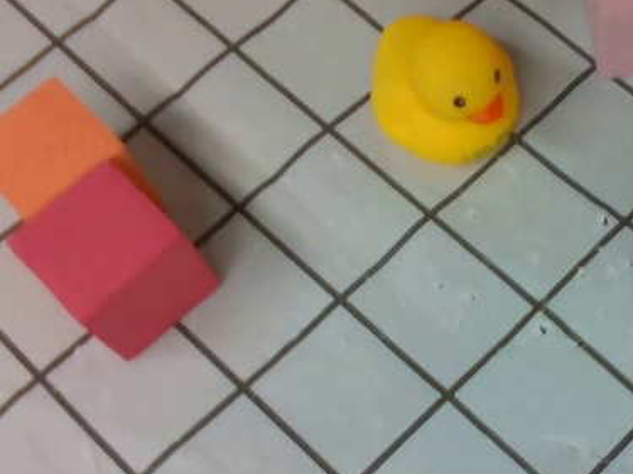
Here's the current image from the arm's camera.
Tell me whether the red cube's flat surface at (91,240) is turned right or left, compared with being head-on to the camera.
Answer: left
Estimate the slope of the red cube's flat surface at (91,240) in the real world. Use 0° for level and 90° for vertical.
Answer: 4 degrees
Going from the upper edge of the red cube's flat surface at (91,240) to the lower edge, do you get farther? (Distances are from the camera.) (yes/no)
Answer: no
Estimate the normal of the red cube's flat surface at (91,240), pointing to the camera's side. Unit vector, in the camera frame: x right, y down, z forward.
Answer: x=-0.22, y=-0.40, z=-0.89
